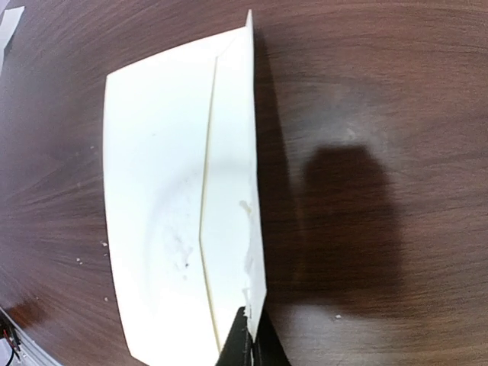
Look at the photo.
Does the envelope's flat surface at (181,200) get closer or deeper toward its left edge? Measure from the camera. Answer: Deeper
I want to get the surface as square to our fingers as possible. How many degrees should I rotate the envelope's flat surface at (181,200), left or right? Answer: Turn it right by 22°
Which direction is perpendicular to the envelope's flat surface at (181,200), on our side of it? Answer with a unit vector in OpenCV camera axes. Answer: (-0.37, 0.04, -0.93)
